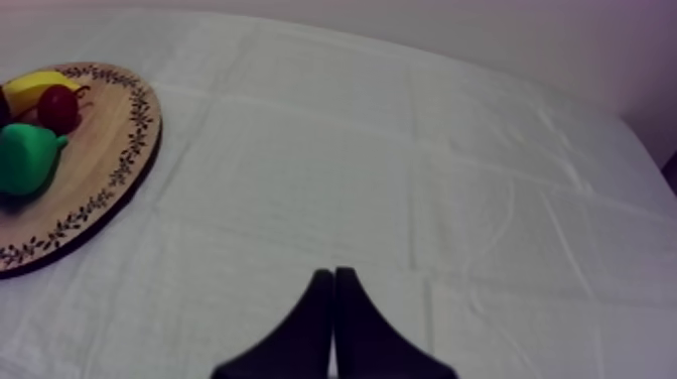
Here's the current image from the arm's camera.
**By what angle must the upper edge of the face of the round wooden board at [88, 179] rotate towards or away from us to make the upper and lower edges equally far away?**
turn it towards us by 46°

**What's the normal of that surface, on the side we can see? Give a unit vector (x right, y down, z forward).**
x=0.19, y=-0.68, z=-0.71

